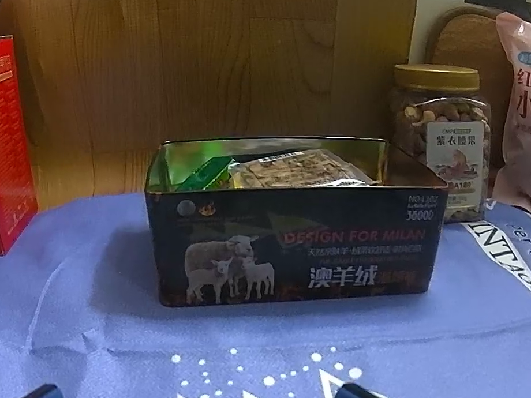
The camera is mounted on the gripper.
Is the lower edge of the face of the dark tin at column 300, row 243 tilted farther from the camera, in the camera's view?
yes

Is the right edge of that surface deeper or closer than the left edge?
deeper

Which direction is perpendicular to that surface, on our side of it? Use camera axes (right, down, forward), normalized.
[0.14, 0.38, -0.91]

